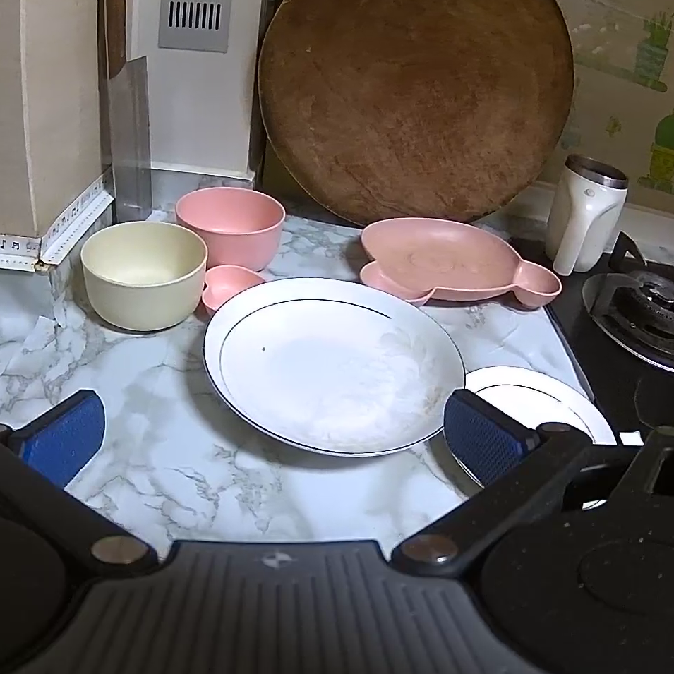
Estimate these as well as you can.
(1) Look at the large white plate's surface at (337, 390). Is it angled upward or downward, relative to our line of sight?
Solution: Upward.
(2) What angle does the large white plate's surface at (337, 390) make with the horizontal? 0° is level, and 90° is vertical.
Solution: 1°.
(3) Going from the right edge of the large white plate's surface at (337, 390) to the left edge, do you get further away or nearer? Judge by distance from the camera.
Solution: Nearer.
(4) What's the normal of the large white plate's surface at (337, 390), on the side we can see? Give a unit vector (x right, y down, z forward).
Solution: (0.15, -0.79, -0.60)
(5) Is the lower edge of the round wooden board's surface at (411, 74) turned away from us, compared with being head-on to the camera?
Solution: Yes.
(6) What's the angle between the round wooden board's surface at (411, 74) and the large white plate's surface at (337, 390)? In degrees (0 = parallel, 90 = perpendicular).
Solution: 86°.
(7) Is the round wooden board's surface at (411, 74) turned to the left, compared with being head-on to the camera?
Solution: No.
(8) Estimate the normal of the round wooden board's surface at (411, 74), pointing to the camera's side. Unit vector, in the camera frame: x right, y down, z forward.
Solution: (0.10, 0.66, -0.74)
